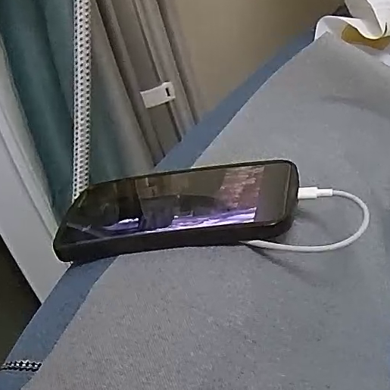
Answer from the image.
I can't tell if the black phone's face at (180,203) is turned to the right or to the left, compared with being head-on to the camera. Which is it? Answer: left
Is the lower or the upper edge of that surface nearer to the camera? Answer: lower
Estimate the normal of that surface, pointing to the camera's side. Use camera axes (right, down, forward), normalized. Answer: (-0.21, -0.82, -0.53)
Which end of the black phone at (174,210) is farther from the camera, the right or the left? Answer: left
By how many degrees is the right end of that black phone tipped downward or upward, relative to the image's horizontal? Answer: 8 deg up
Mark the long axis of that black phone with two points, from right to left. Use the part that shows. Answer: (299,195) and (52,232)
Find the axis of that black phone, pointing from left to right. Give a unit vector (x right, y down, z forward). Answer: (0.97, -0.10, -0.23)
